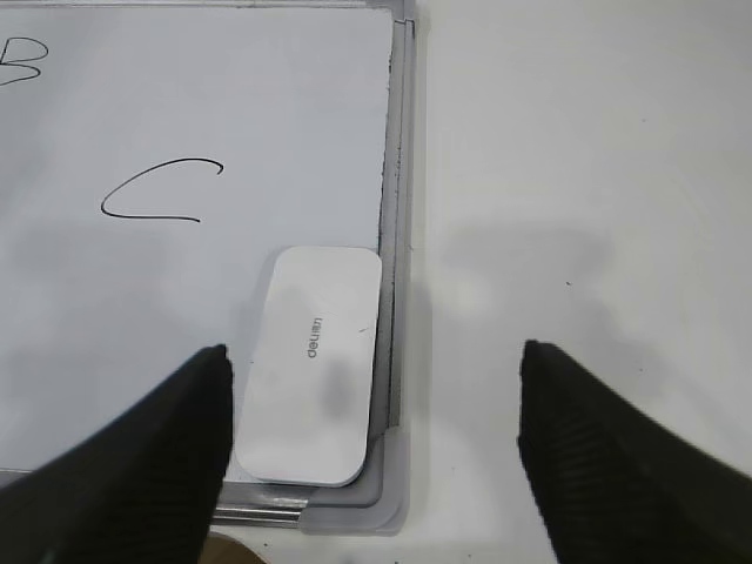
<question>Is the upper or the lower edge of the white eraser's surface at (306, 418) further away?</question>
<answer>Upper</answer>
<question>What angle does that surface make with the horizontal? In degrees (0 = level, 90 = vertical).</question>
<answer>6°</answer>
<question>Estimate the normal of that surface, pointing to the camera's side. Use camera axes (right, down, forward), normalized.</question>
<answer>(-0.03, -0.44, -0.90)</answer>
